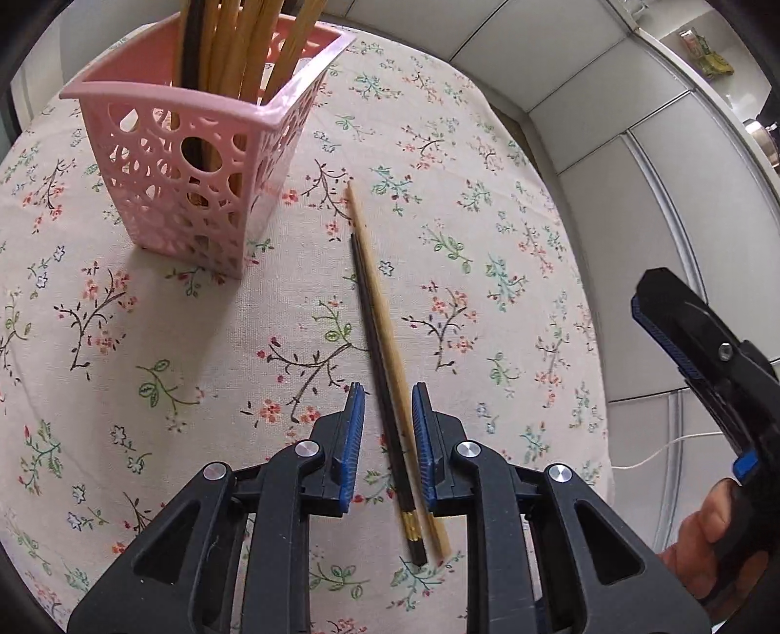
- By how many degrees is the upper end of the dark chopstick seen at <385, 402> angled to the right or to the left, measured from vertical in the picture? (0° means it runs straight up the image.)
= left by 12°
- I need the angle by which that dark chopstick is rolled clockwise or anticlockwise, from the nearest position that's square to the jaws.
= anticlockwise by 13°
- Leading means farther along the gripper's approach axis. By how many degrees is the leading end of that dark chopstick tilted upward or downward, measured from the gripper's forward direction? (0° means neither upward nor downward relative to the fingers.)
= up by 63°
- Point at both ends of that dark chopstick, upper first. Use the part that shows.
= <353, 233> and <421, 566>
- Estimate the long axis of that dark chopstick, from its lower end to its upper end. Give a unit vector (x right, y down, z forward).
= (-0.20, -0.96, 0.21)
